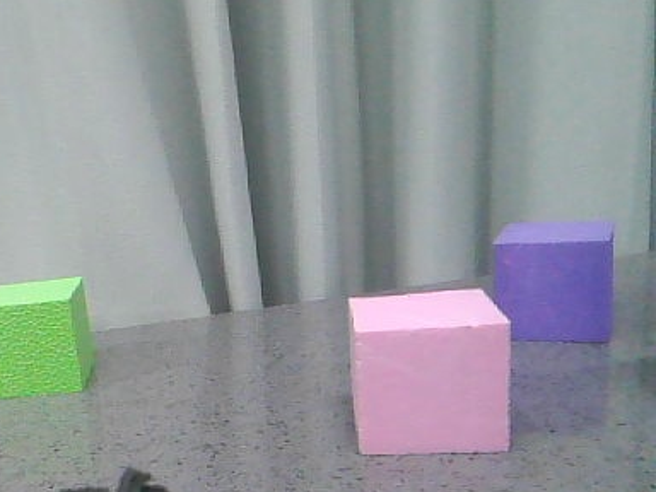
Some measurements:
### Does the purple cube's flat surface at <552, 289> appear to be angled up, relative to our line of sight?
No.

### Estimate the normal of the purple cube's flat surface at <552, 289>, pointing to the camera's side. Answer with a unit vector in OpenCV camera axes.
x=-0.30, y=0.21, z=-0.93

